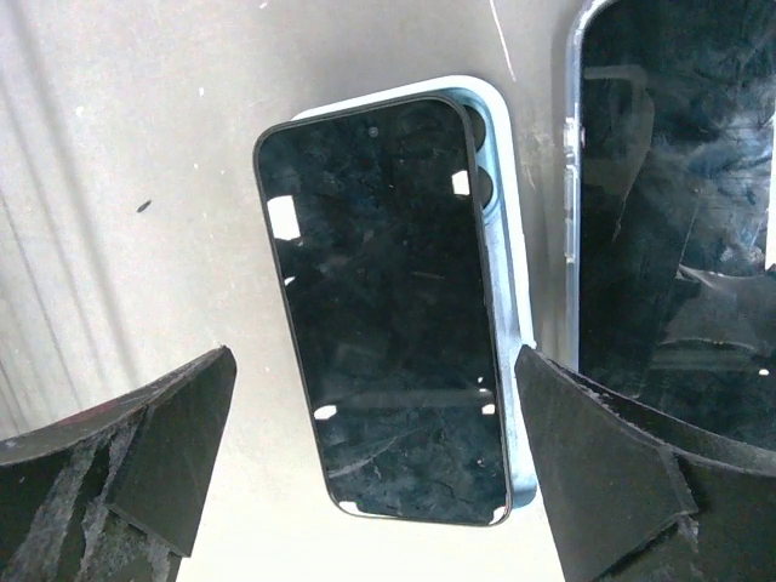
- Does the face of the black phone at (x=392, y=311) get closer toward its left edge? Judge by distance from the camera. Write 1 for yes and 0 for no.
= 0
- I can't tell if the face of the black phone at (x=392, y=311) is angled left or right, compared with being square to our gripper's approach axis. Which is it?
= left
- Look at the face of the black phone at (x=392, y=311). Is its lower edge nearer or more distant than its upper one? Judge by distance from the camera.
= more distant
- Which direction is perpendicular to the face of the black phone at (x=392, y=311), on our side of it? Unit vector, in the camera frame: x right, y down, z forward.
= (-0.30, 0.28, -0.91)
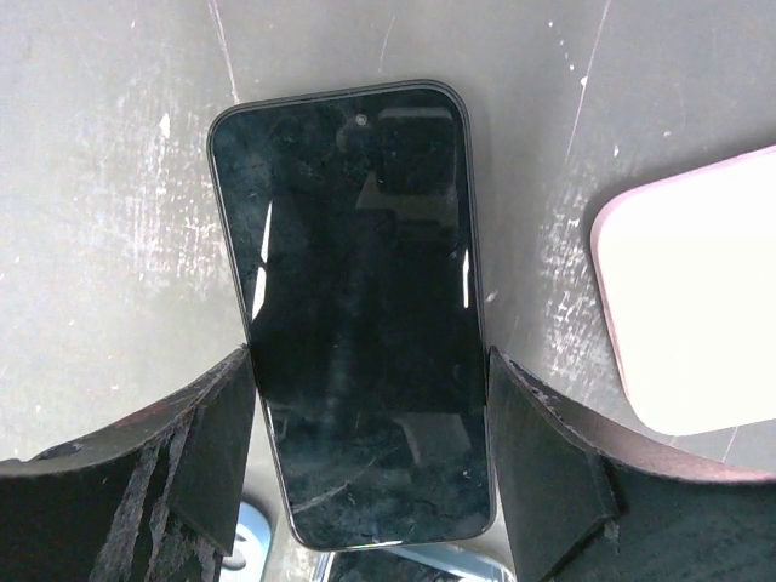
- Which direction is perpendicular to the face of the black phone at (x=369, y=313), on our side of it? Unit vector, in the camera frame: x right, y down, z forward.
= (-0.04, 0.26, -0.97)
